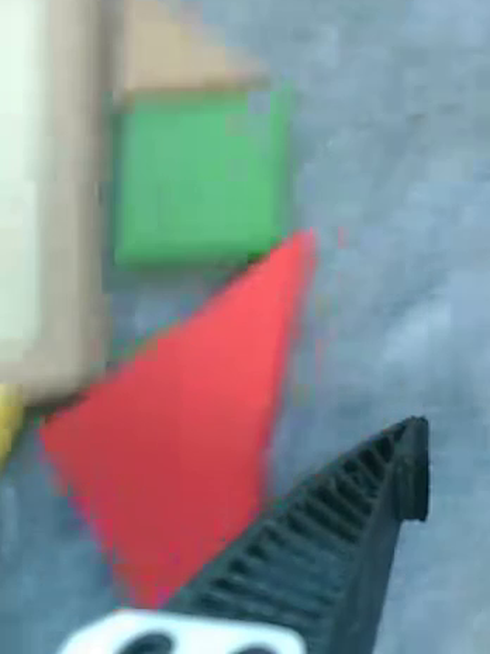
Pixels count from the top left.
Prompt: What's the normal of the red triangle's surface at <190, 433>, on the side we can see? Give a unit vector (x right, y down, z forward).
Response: (-0.34, -0.16, -0.93)

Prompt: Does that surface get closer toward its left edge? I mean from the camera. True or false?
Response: False

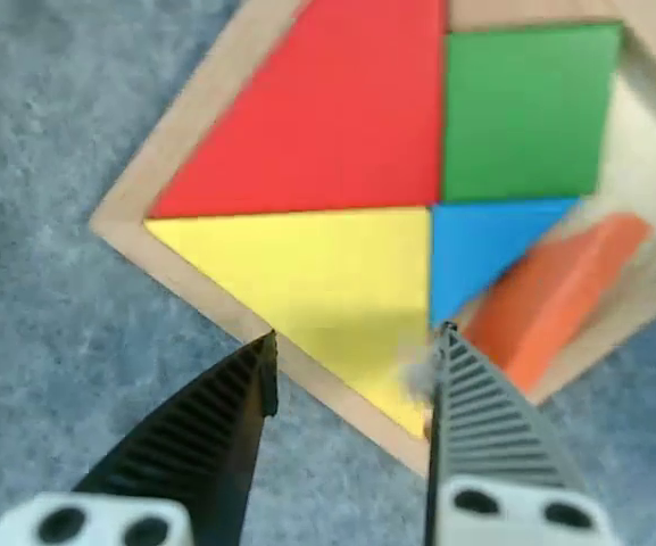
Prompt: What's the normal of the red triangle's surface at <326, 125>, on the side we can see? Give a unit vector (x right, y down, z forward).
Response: (-0.03, 0.39, -0.92)

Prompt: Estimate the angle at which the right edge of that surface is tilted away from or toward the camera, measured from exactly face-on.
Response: 2 degrees toward the camera

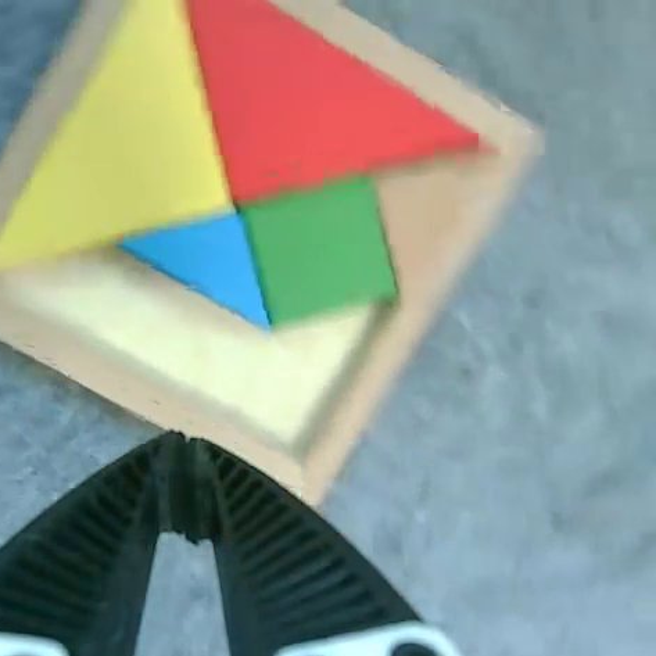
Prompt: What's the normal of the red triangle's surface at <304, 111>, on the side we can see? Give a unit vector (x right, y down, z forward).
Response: (0.22, 0.04, -0.98)

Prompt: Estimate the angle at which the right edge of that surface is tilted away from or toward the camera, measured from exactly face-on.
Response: 11 degrees away from the camera

